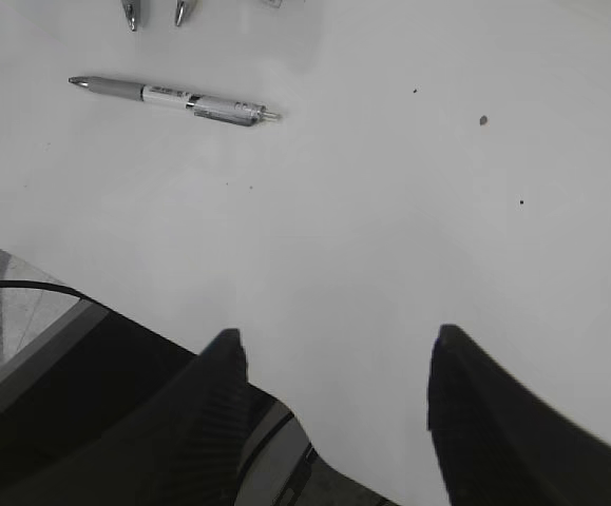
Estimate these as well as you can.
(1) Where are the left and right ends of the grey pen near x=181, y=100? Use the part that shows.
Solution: x=69, y=78 and x=279, y=120
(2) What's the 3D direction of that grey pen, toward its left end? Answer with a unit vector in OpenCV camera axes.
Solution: [-0.97, -0.21, 0.10]
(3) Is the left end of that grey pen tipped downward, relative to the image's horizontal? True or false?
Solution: False.
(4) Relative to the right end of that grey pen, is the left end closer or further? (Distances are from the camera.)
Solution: Further.
